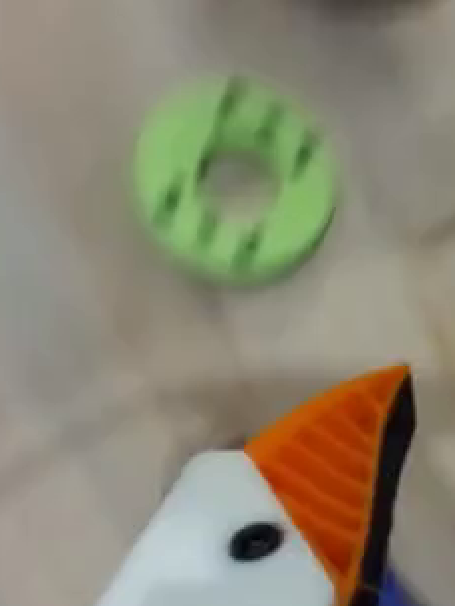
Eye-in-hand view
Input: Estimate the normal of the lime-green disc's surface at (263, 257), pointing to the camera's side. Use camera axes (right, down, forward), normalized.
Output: (-0.01, 0.02, -1.00)
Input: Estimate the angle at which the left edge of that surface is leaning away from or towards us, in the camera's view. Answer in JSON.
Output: {"direction": "towards", "degrees": 2}
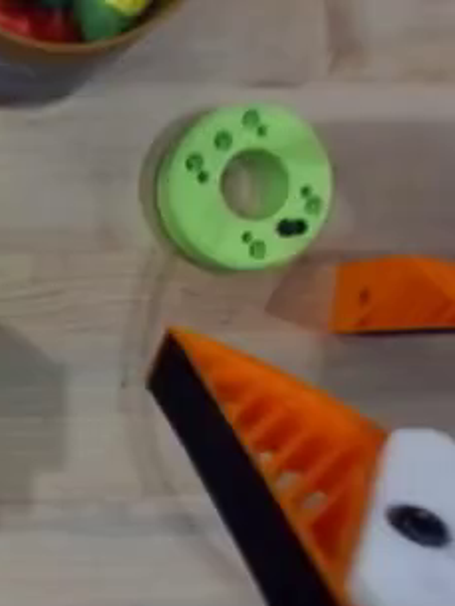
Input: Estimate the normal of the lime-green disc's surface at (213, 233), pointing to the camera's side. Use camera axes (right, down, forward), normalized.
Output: (0.54, -0.04, -0.84)
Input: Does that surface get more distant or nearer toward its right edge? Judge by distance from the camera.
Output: More distant
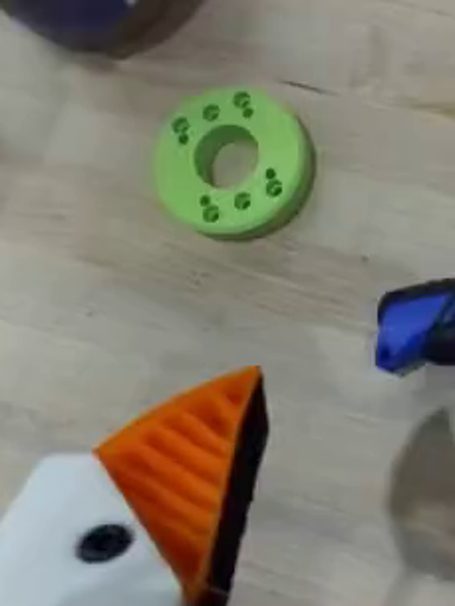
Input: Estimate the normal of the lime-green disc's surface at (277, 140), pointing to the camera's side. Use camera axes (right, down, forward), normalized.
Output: (-0.37, -0.20, -0.91)
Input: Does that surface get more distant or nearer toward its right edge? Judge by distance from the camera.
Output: Nearer
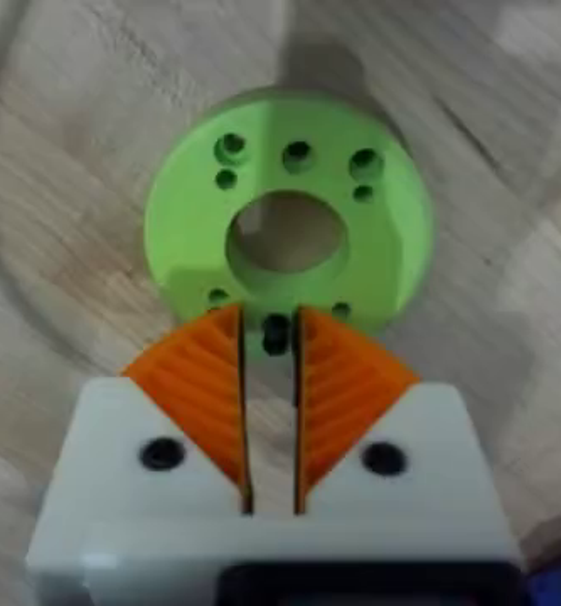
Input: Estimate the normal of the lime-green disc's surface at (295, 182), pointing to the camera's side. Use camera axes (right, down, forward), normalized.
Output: (-0.02, 0.50, -0.87)
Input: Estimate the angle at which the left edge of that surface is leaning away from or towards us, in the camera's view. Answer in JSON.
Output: {"direction": "none", "degrees": 0}
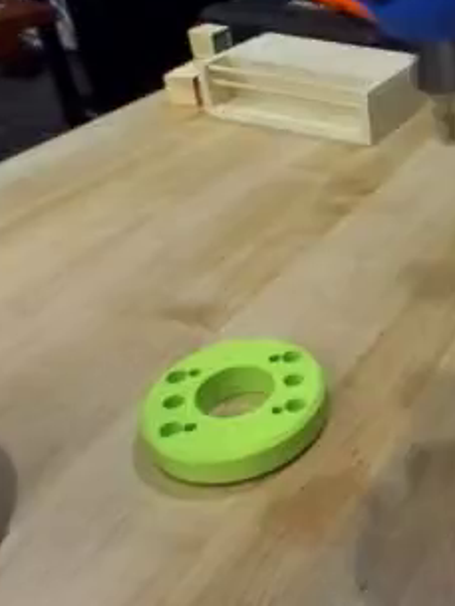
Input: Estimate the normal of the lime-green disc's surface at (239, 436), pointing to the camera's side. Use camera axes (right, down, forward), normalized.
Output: (-0.19, -0.80, -0.57)
